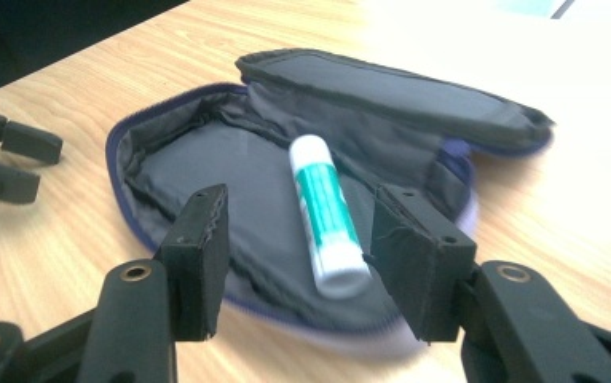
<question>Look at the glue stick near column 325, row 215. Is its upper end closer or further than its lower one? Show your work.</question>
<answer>Ends: upper column 305, row 134; lower column 345, row 299
Axis, lower to upper (right, down, forward): x=-0.15, y=-0.73, z=0.67
Result: further</answer>
